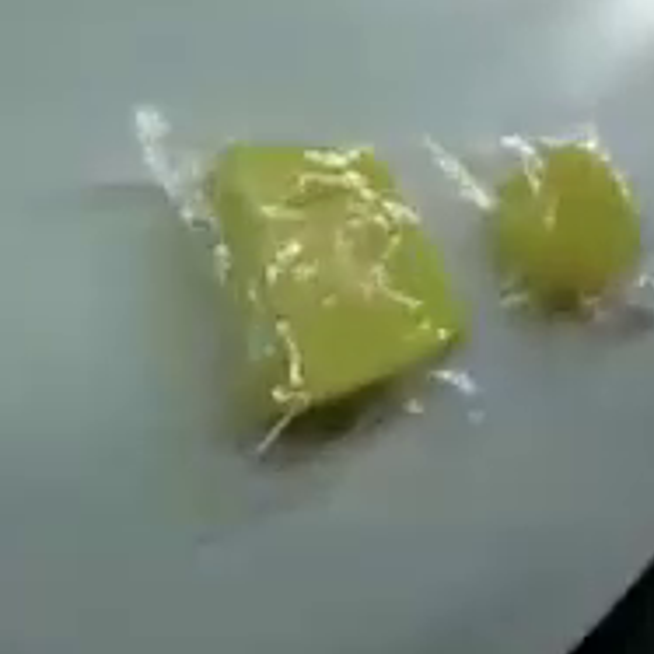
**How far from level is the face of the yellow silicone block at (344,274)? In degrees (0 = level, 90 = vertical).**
2°

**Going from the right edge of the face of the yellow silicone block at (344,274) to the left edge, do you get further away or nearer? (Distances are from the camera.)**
Nearer

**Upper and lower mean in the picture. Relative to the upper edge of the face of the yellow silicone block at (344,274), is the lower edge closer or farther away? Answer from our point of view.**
Closer

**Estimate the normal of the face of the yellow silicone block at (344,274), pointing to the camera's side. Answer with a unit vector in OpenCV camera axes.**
x=0.54, y=-0.33, z=-0.77

